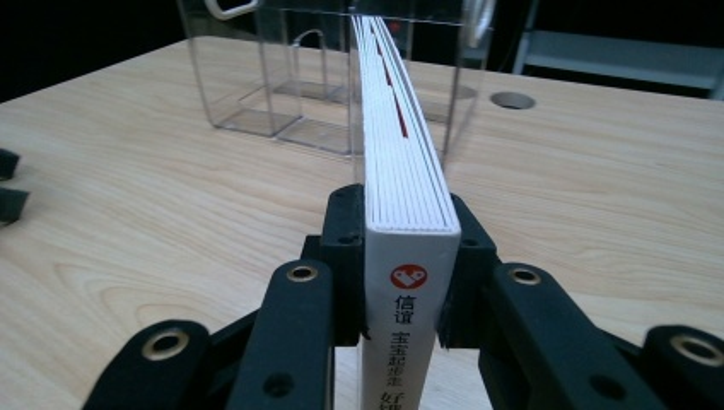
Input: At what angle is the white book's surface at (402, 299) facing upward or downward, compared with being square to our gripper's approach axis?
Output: down by 14 deg
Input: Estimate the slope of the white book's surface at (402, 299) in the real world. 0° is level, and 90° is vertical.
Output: 83 deg
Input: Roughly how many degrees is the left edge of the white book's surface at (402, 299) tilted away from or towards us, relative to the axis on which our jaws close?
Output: towards by 1 deg
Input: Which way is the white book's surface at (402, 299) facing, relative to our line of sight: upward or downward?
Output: down
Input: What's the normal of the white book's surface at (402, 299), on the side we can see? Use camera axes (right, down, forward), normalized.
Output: (0.02, 0.53, -0.85)
